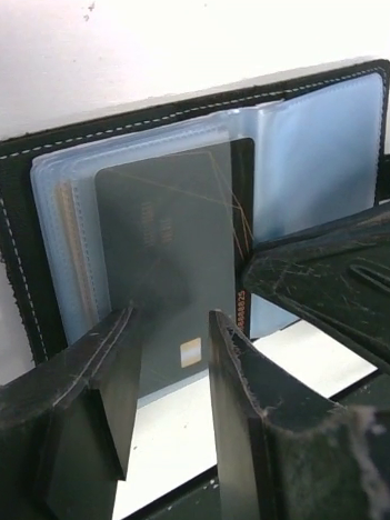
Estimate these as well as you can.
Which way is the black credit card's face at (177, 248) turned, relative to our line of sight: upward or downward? Down.
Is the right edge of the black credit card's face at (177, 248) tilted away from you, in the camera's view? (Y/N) Y
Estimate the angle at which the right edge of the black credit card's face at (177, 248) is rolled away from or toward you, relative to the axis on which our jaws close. Away by 32 deg.
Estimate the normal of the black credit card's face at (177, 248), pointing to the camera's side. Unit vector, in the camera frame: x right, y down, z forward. [0.54, 0.36, -0.77]
